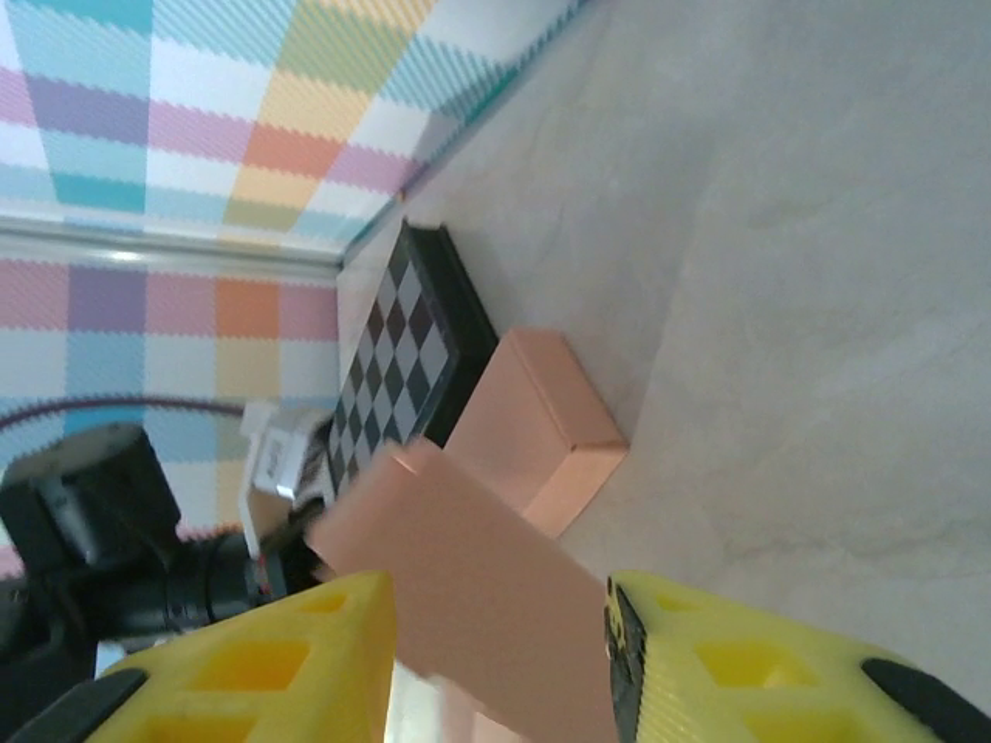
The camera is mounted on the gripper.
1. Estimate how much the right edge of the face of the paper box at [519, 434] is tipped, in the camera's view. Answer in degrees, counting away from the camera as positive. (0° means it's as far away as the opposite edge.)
-56
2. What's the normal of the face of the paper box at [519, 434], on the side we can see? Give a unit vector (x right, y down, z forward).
x=-0.85, y=-0.01, z=-0.53
